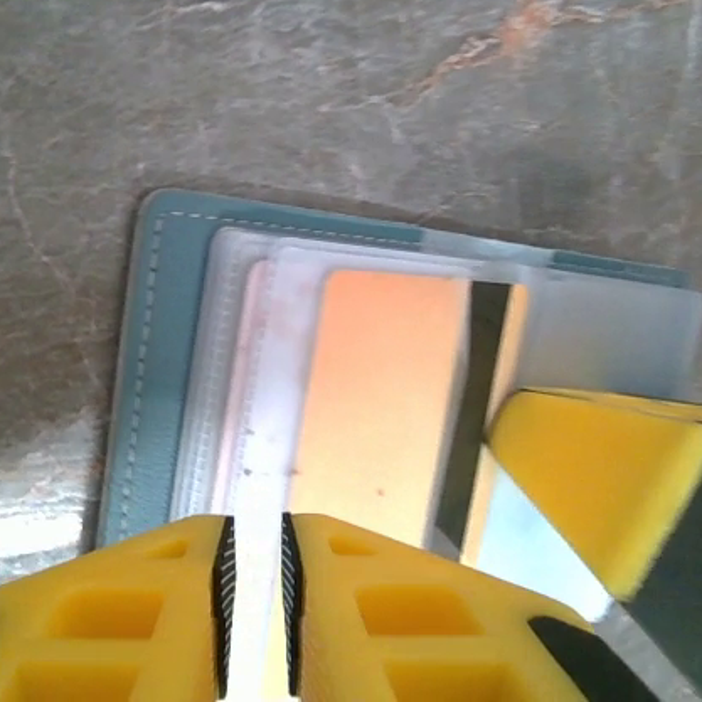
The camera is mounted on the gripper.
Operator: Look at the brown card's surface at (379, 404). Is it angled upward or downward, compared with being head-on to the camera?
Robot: Down
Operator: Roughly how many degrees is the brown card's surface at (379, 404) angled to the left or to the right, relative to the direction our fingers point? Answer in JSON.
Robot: {"direction": "right", "degrees": 31}
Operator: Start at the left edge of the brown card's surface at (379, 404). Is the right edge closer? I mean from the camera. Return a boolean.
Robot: False
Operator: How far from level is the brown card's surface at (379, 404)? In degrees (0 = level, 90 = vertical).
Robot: 5 degrees
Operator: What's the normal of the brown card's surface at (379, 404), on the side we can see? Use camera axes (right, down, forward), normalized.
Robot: (0.60, 0.22, -0.77)
